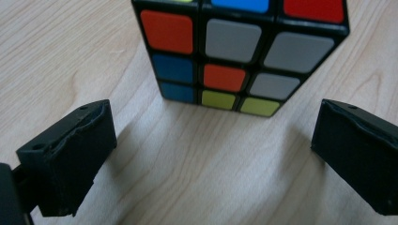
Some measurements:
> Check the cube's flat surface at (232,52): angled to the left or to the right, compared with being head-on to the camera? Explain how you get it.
Normal (right, down, forward): x=-0.19, y=0.90, z=-0.40
Result: to the left
